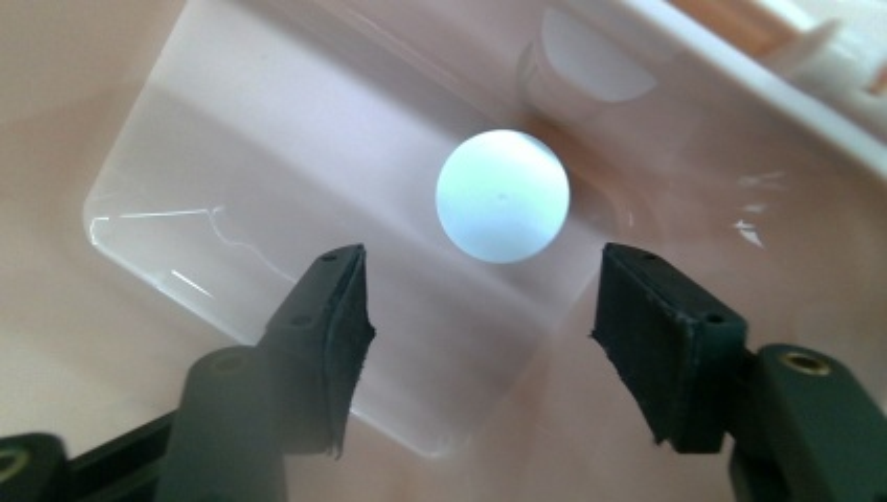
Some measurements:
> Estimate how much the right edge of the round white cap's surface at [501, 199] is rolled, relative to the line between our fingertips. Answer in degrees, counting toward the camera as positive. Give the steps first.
Normal (right, down, forward): x=-0.07, y=0.17, z=-0.98
Line between the fingertips: x=1.00, y=0.01, z=0.01
Result: 5
